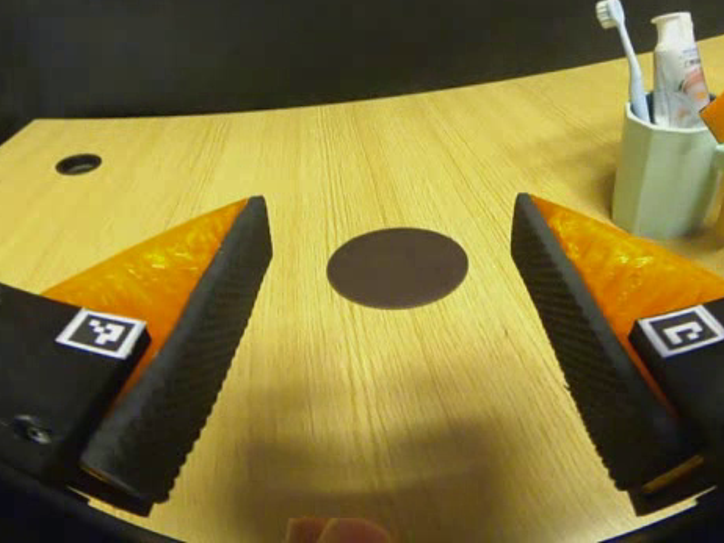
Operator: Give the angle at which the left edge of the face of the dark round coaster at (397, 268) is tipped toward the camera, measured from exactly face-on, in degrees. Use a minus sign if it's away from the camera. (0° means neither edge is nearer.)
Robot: -5
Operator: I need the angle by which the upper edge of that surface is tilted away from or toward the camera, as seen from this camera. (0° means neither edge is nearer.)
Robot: 44° away from the camera
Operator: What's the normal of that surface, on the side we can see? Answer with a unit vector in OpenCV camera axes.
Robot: x=-0.10, y=-0.69, z=-0.72
